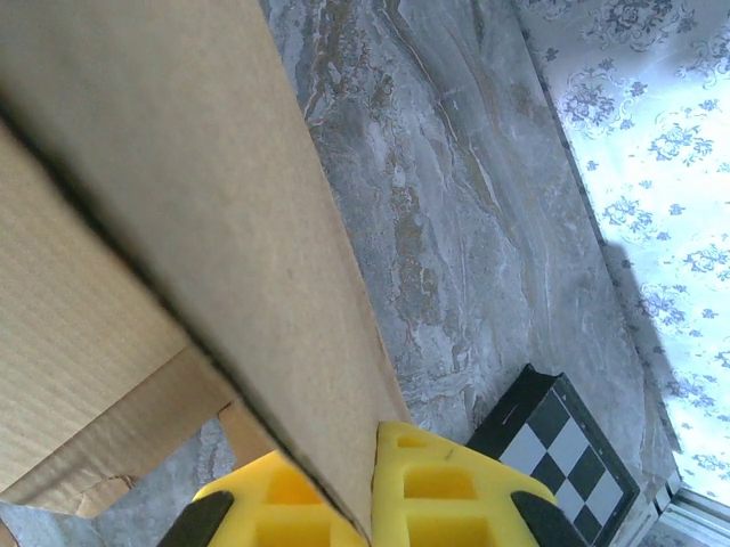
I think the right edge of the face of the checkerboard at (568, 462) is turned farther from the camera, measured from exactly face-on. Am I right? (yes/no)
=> Yes.
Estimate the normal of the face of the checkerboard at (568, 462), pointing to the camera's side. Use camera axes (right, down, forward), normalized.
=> x=0.43, y=0.02, z=-0.90
